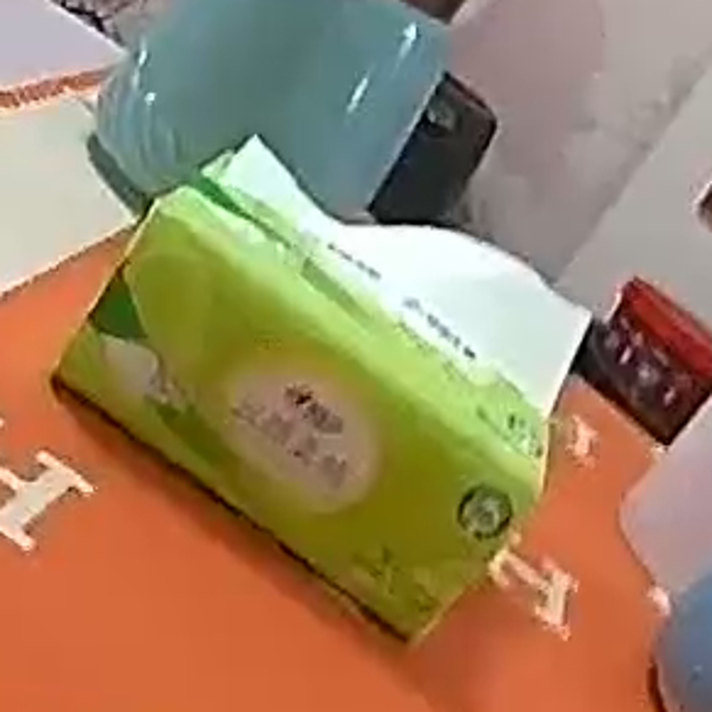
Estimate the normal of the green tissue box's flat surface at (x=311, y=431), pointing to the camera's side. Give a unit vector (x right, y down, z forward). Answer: (-0.10, 0.25, -0.96)
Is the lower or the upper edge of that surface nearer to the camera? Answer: upper
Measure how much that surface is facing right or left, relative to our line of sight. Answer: 8 deg left
